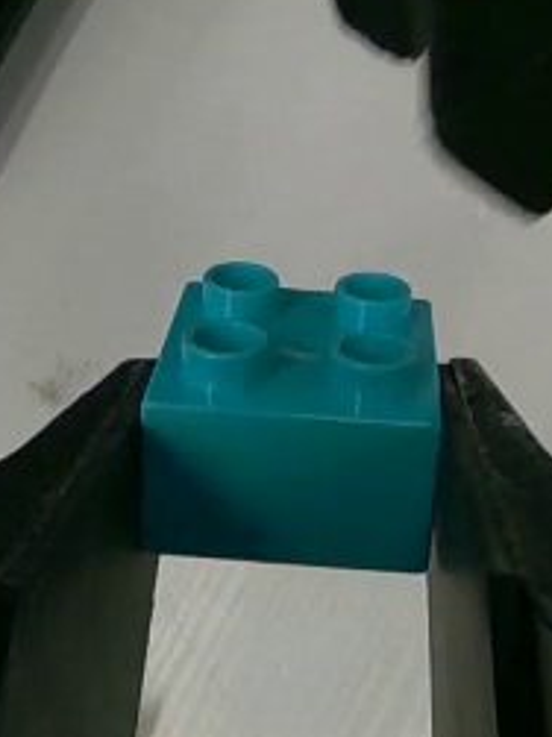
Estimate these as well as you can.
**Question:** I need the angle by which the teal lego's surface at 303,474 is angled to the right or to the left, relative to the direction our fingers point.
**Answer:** to the left by 4 deg

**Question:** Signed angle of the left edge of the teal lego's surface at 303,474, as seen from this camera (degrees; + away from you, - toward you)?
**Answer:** 5

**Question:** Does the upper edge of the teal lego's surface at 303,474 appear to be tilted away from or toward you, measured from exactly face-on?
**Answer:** toward me

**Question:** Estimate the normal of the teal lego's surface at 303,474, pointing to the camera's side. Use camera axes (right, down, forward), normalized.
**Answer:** (-0.10, 0.40, -0.91)

